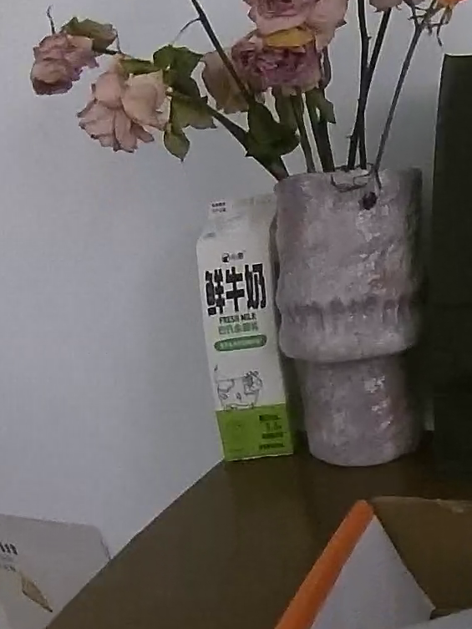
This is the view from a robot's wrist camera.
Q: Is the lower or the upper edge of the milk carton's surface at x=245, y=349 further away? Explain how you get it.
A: Normal (right, down, forward): [-0.31, 0.13, -0.94]
Result: the lower edge
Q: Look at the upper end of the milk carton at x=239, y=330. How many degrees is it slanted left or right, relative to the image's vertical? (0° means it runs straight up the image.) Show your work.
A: Ends: upper x=231, y=197; lower x=258, y=461
Result: left by 6°
